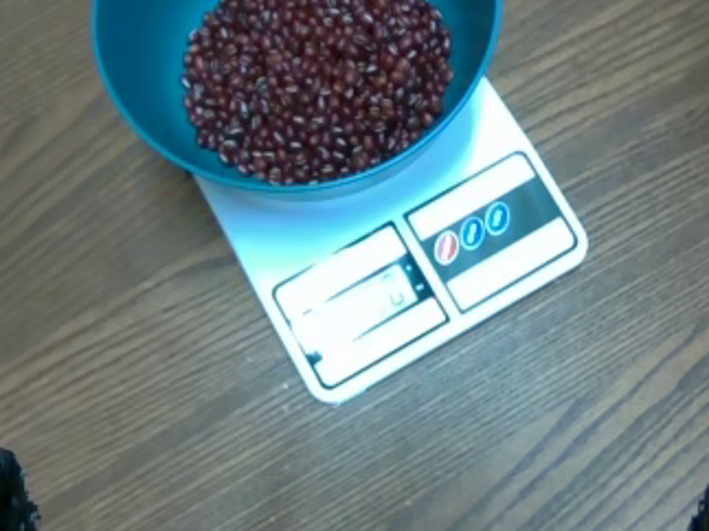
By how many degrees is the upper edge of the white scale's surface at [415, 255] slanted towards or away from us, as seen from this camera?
9 degrees away
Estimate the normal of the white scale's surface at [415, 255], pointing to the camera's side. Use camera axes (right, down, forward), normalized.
x=-0.05, y=-0.14, z=-0.99
